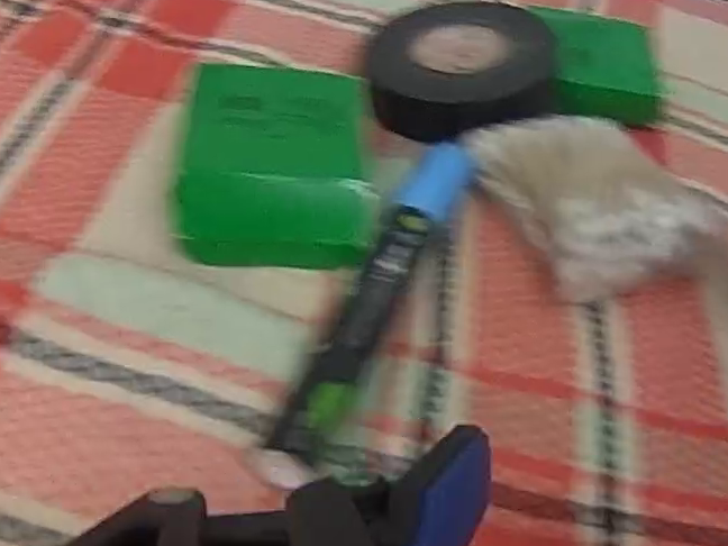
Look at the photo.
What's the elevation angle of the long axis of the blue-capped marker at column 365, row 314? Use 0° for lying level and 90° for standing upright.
5 degrees.
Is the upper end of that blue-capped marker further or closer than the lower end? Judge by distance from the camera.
Further.
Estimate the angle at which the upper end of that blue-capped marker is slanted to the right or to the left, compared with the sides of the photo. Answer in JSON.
{"direction": "right", "degrees": 28}
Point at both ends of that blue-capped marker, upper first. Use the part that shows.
column 459, row 143 and column 278, row 487
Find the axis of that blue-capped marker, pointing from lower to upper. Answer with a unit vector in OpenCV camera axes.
[0.39, -0.68, 0.62]
